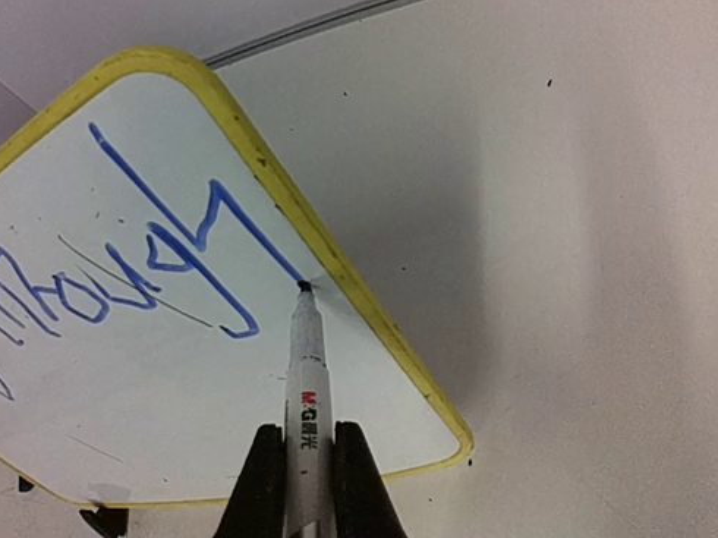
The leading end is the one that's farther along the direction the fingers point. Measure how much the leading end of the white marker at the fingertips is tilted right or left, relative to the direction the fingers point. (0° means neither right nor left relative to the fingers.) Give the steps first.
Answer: Ends: upper <306, 282>; lower <309, 537>
Axis, lower to upper (right, down, forward): x=-0.10, y=-0.53, z=0.84
Fingers: x=-0.08, y=-0.58, z=0.81
Result: left by 1 degree
